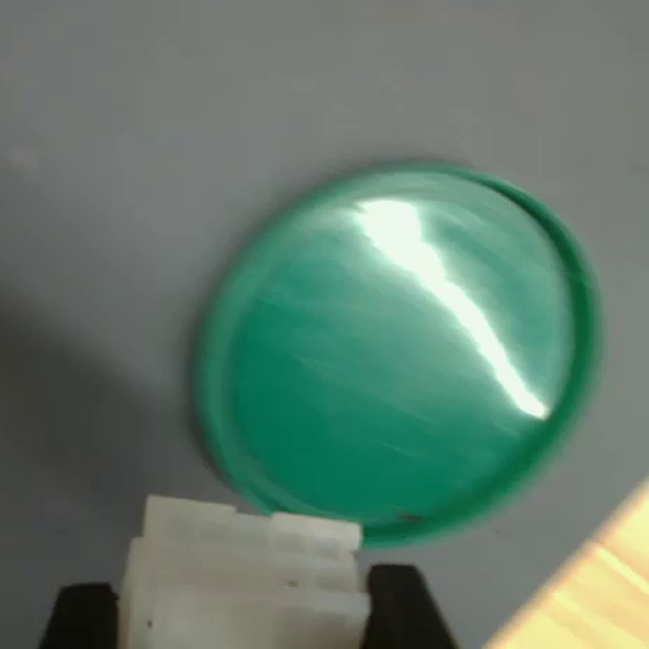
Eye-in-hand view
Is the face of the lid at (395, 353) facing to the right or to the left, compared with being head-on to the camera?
right
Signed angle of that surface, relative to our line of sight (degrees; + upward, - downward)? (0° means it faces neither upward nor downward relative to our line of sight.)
-20
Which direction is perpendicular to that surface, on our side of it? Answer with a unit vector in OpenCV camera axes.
(0.28, 0.29, -0.91)
